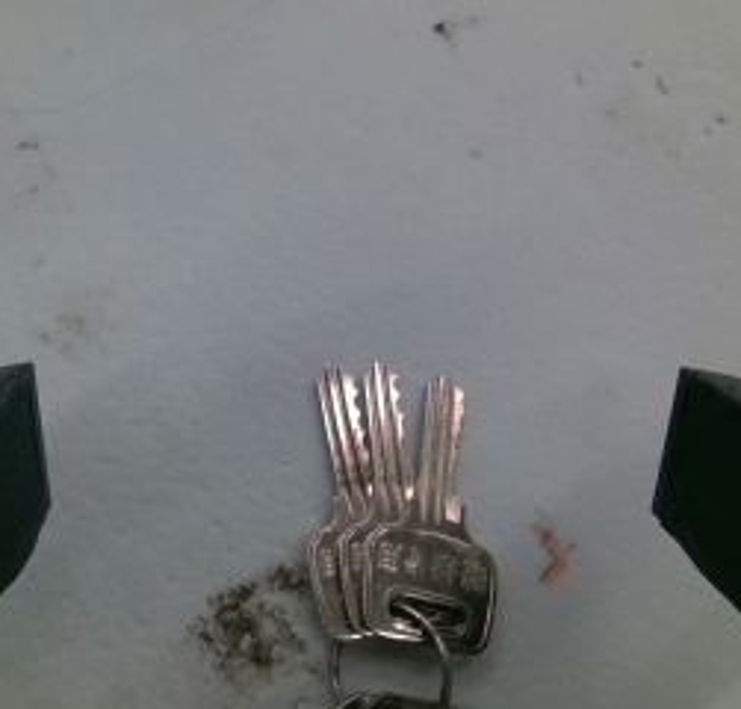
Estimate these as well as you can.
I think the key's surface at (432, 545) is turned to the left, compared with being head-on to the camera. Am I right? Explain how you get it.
Normal (right, down, forward): [0.19, -0.51, -0.84]
Result: no
